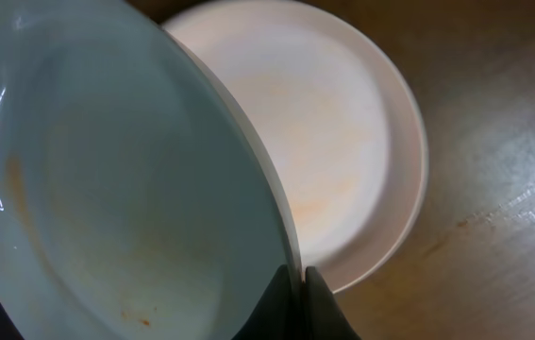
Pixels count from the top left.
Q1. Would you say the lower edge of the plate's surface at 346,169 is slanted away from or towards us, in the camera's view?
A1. away from us

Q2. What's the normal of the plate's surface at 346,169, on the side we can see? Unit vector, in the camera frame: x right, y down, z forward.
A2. (-0.09, 0.31, -0.95)

